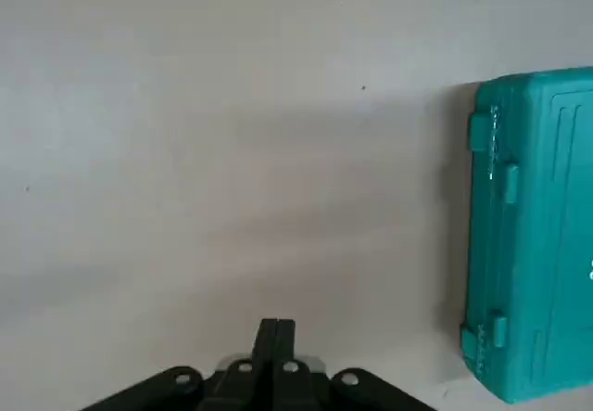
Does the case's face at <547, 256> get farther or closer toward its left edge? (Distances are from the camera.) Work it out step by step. Normal (right, down, forward): (0.21, 0.21, -0.96)
Result: Closer
